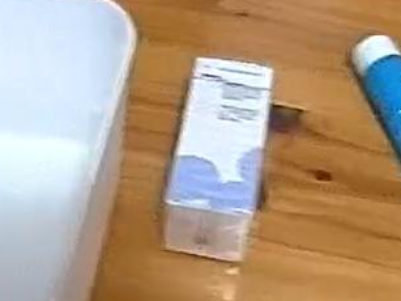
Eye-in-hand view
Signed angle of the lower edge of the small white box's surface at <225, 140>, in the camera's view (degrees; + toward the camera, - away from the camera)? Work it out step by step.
Normal (right, down, forward): [0.07, -0.64, -0.76]
Result: 41
